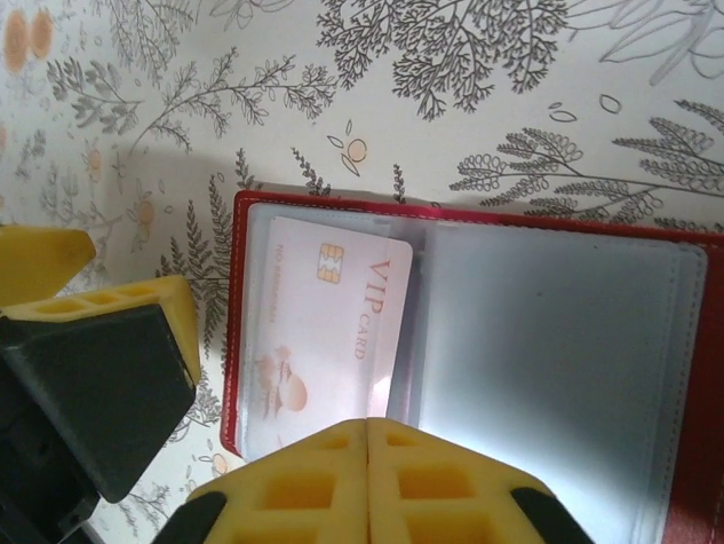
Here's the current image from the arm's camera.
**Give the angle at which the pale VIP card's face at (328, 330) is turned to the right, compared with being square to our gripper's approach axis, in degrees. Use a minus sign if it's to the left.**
-37

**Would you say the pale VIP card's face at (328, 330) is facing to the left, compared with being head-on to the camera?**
Yes.

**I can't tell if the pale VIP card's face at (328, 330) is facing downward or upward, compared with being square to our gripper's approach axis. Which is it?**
Up.

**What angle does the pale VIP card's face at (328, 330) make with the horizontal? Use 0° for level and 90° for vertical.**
0°.

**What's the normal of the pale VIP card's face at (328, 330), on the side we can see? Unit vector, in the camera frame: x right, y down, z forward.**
x=-0.57, y=0.04, z=-0.82

